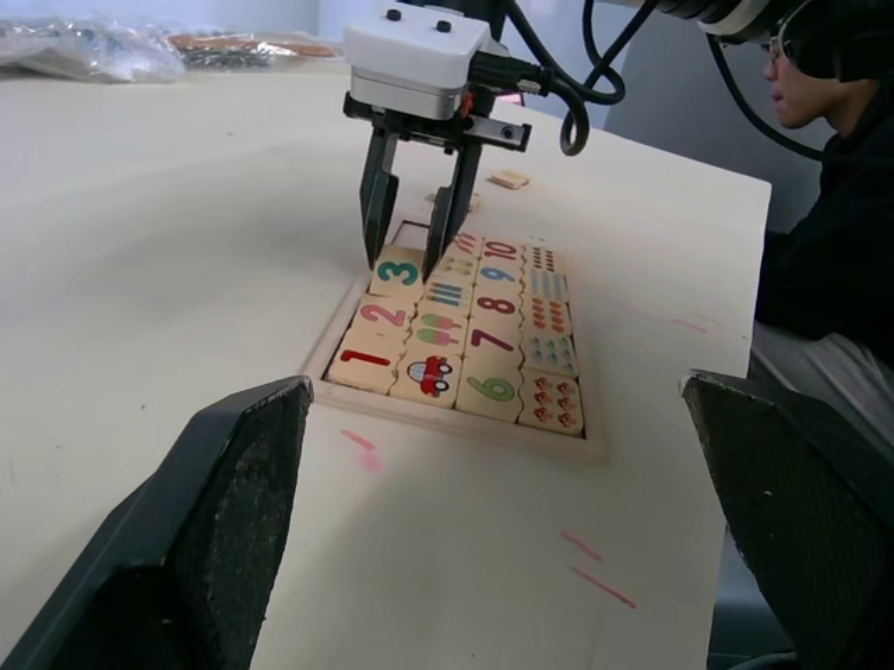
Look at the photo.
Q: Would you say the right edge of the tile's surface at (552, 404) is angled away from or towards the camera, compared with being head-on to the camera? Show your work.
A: Normal (right, down, forward): (0.23, -0.79, -0.57)
Result: Away
